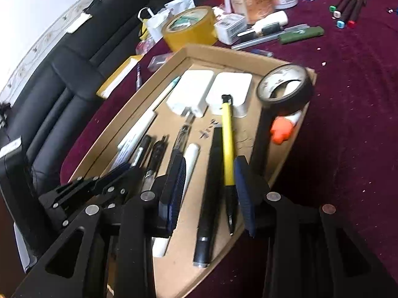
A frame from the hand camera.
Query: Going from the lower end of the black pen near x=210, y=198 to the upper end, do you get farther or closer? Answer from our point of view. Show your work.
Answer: Ends: upper x=219, y=127; lower x=201, y=267
Axis, lower to upper (right, down, forward): x=0.15, y=-0.90, z=0.40
Result: farther
